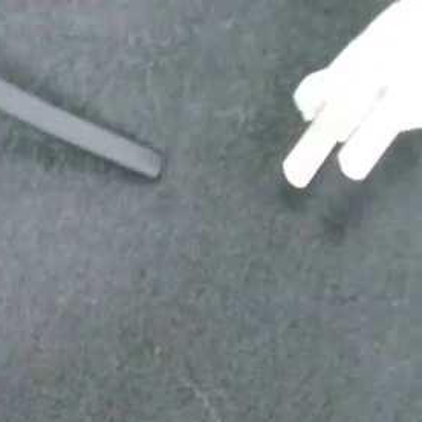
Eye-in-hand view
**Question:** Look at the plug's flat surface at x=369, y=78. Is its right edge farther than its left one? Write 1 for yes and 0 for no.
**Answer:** 0

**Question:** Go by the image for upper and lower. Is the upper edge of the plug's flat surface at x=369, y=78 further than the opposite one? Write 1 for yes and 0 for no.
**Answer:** 1

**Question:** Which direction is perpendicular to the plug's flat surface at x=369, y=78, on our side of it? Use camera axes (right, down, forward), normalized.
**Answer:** (-0.21, -0.62, -0.76)

